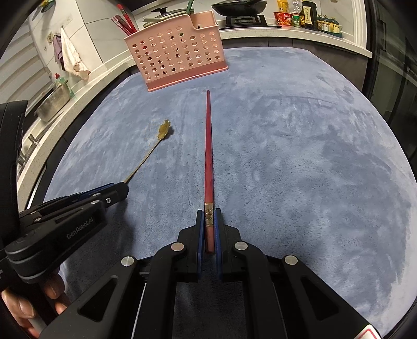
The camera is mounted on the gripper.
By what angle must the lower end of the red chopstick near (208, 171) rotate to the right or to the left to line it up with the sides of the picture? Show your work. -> Ends: lower (209, 253); upper (208, 90)
Result: 0 degrees
